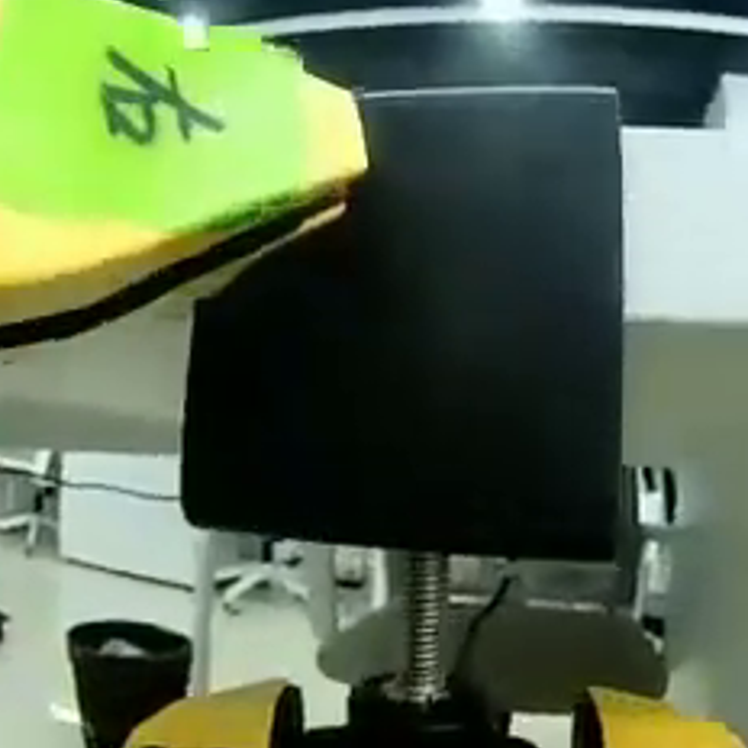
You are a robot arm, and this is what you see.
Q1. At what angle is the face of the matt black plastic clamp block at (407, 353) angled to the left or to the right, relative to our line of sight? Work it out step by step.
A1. Normal (right, down, forward): (-0.23, -0.11, -0.97)
Result: left by 11 degrees

